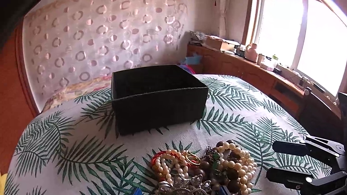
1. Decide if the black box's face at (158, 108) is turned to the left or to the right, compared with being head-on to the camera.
To the right
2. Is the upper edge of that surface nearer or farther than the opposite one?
Nearer
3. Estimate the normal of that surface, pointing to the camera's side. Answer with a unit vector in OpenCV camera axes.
x=0.35, y=0.45, z=-0.82
